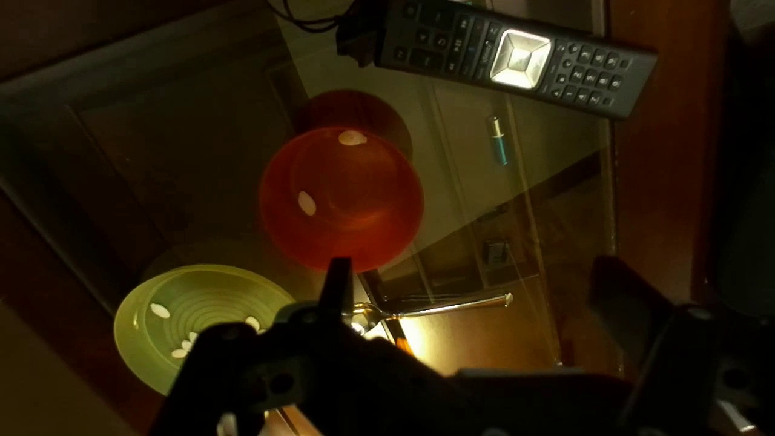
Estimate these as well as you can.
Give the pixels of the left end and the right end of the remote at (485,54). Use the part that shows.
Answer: (338,24) and (646,86)
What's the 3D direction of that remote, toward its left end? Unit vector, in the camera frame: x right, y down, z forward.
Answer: [-0.98, -0.16, -0.07]
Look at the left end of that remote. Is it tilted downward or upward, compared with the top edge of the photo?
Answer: Up.
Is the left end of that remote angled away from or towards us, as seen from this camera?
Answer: Towards.
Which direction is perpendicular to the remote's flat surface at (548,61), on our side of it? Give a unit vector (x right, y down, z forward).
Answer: [0.01, 0.53, -0.85]
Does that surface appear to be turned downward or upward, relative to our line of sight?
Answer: Down.
